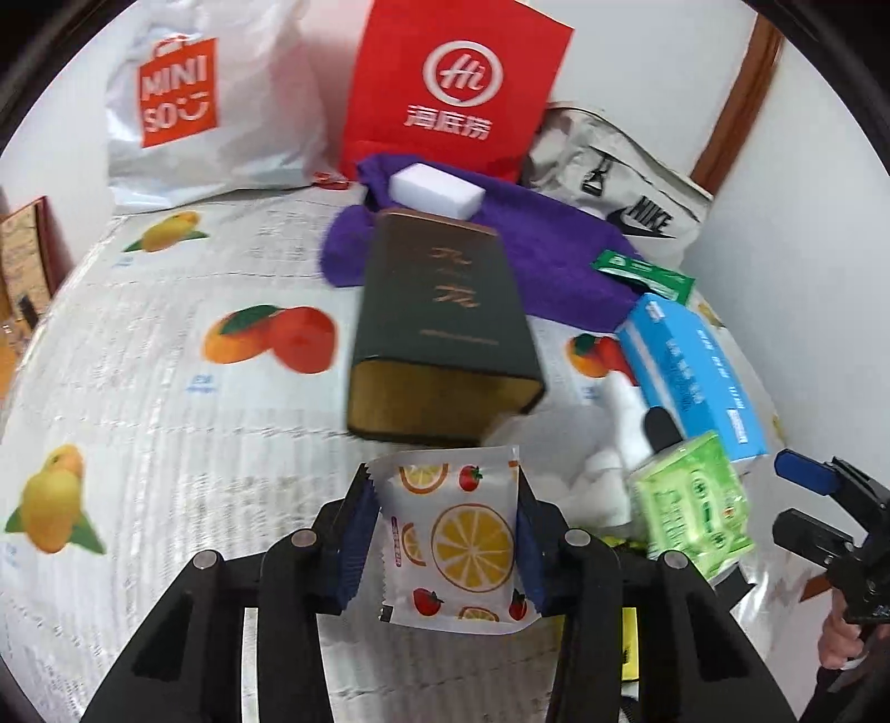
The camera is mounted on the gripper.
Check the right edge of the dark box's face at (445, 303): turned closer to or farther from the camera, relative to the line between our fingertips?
Farther from the camera
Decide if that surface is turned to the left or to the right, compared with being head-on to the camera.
To the right
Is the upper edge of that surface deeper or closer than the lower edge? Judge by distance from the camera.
Deeper
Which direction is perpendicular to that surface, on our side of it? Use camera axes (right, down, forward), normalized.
(0.26, -0.62, -0.74)
